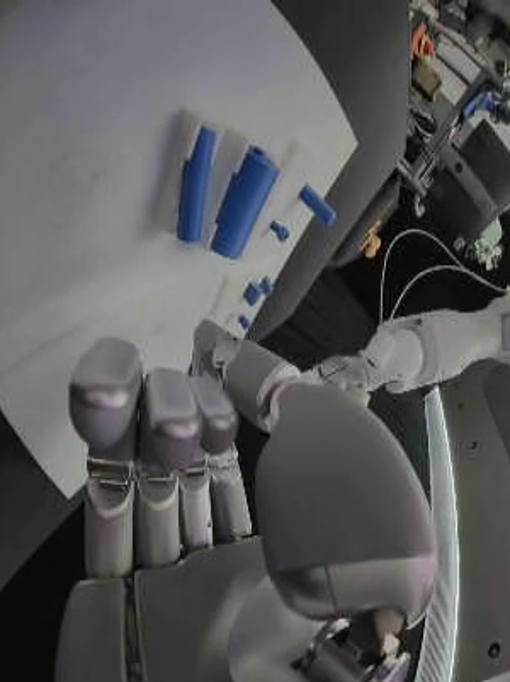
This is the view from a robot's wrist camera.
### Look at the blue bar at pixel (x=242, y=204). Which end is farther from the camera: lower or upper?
lower

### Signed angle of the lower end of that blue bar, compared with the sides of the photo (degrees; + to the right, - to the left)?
-24

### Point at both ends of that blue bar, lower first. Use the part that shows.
(x=221, y=255) and (x=266, y=154)

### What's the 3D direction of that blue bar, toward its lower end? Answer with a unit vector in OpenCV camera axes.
x=-0.48, y=0.62, z=0.62

